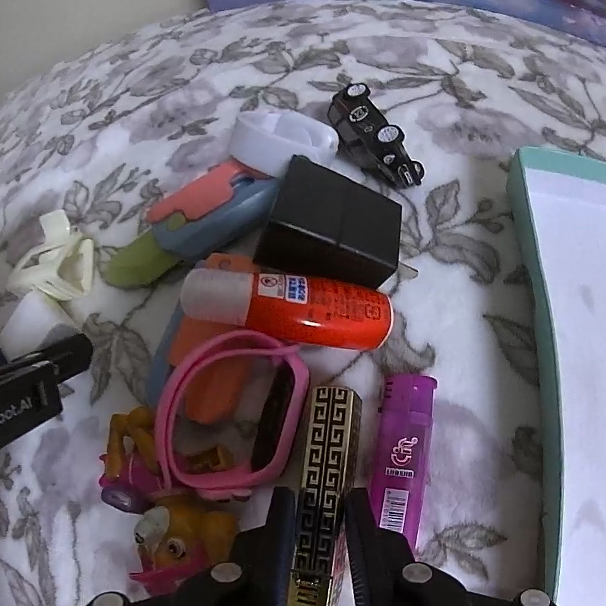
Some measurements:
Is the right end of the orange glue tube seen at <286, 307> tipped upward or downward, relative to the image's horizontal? Downward
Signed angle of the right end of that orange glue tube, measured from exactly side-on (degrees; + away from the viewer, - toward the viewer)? 5
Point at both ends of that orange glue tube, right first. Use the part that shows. <391, 328> and <181, 290>
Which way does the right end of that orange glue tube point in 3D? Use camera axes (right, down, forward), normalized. [0.98, 0.19, 0.11]
